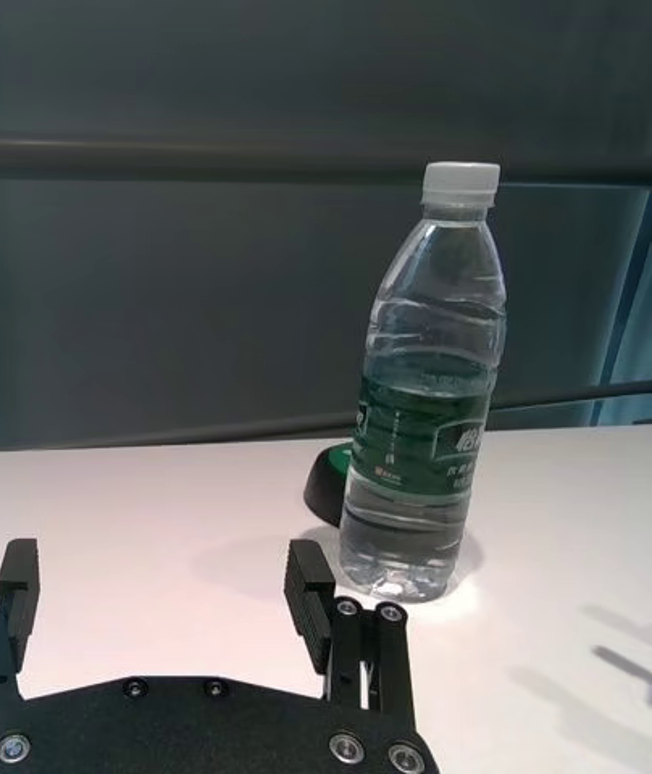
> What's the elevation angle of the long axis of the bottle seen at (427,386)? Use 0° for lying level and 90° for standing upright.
85°.
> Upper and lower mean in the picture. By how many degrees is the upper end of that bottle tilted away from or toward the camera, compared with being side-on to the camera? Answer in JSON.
{"direction": "toward", "degrees": 14}
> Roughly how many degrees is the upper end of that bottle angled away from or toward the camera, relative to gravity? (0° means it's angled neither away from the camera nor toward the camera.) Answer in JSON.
{"direction": "away", "degrees": 5}
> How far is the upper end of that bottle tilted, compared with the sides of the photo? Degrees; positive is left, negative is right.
-10
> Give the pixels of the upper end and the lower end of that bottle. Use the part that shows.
(467,164) and (387,598)
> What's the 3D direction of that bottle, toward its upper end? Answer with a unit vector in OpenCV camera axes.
[0.13, -0.96, -0.23]
